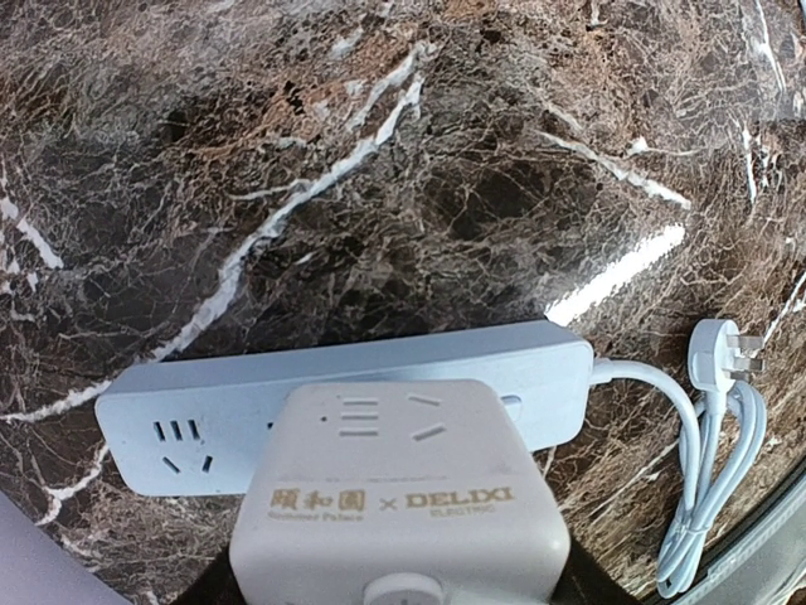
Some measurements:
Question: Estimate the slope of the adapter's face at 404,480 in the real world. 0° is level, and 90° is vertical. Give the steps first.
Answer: Normal (right, down, forward): (0.01, -0.96, -0.27)
Up: (0.18, 0.31, -0.93)
Result: 87 degrees

